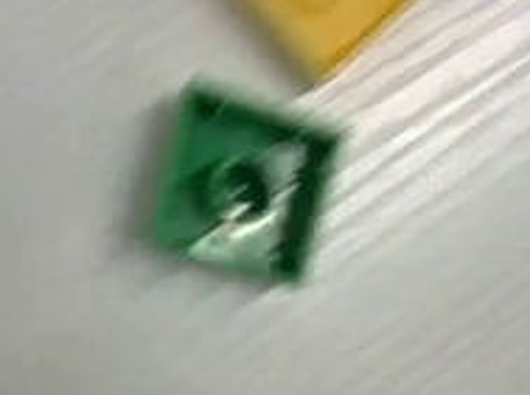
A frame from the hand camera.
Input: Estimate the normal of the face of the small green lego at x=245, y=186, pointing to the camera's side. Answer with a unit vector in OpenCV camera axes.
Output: x=0.10, y=0.11, z=-0.99
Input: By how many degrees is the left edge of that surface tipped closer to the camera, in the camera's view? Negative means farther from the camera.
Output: 5
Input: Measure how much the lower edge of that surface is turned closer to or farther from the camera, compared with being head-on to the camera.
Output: farther by 6 deg
